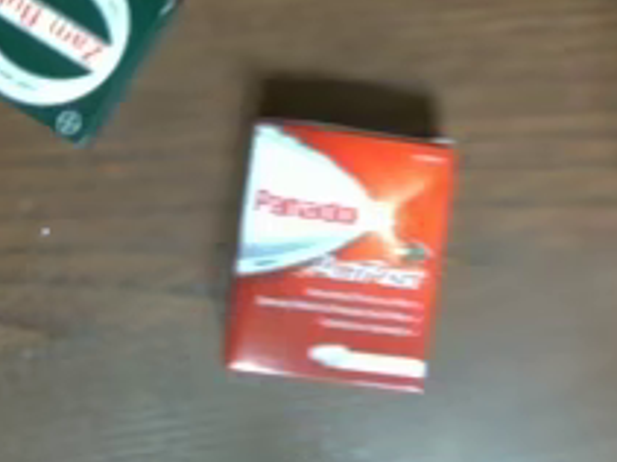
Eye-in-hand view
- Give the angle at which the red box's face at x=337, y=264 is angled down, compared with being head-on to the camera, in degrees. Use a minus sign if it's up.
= 10
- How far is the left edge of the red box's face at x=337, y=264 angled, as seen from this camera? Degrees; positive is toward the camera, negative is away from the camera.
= 3
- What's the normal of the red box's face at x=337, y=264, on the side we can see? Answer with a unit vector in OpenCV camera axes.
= (0.02, 0.14, -0.99)
